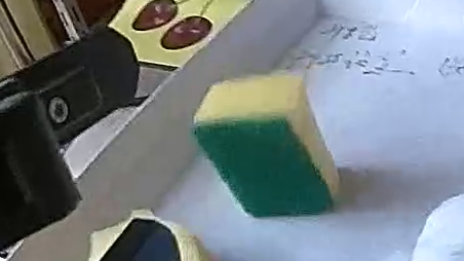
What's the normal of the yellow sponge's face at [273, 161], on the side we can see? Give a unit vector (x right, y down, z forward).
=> [-0.22, 0.68, -0.70]
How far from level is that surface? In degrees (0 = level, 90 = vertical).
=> 89°
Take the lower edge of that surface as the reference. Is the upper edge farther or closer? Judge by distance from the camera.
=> closer
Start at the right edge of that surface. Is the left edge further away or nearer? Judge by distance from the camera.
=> further away
